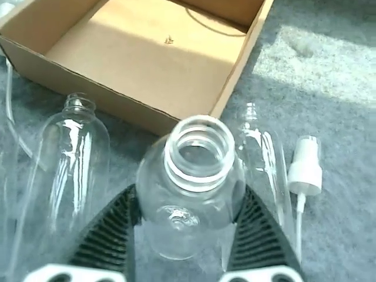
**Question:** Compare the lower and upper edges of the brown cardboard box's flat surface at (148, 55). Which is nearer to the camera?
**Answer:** lower

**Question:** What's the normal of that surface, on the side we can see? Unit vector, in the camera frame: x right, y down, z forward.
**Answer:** (0.12, -0.41, -0.90)

